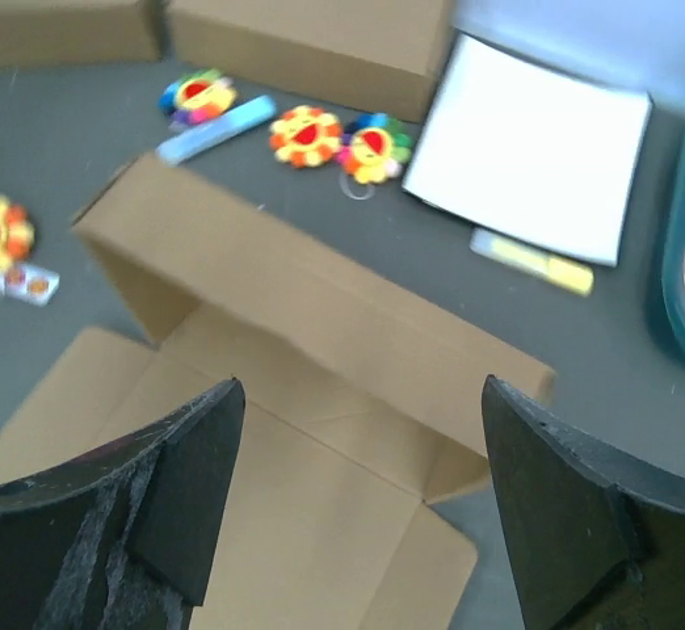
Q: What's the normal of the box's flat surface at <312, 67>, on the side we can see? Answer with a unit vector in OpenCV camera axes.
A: x=-0.25, y=0.86, z=-0.44
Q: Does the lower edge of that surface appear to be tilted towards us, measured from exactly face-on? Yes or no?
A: No.
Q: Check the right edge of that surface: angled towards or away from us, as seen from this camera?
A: Towards us.
